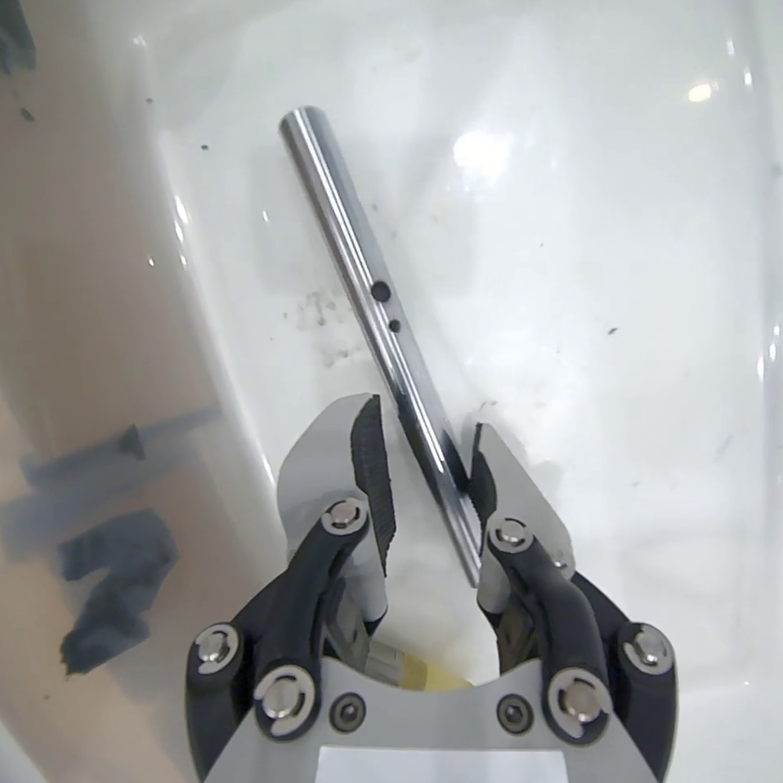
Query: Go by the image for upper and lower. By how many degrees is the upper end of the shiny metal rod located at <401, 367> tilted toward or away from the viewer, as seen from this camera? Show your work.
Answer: Ends: upper <297, 108>; lower <486, 581>
Axis, lower to upper (right, down, forward): [-0.38, -0.92, -0.05]
Result: toward the viewer by 1 degree
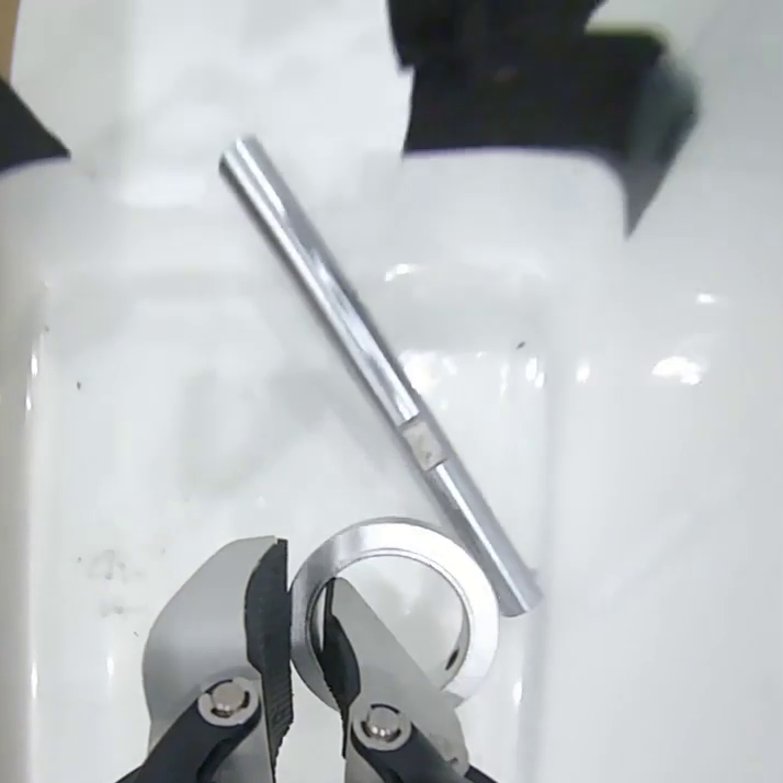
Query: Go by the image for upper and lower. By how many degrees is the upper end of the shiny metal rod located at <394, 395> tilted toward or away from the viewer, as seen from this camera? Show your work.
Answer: Ends: upper <231, 146>; lower <529, 610>
Axis, lower to upper (right, down, forward): [-0.56, -0.82, 0.13]
Result: away from the viewer by 8 degrees
